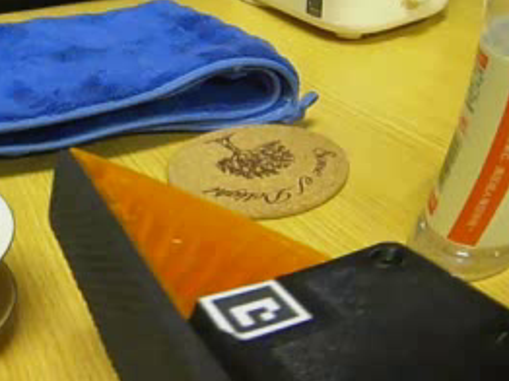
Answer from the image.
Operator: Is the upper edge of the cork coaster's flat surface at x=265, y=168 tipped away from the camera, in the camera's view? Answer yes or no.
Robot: Yes.
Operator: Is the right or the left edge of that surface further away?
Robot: Right.
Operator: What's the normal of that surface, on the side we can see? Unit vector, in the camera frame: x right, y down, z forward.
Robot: x=0.09, y=-0.79, z=-0.61
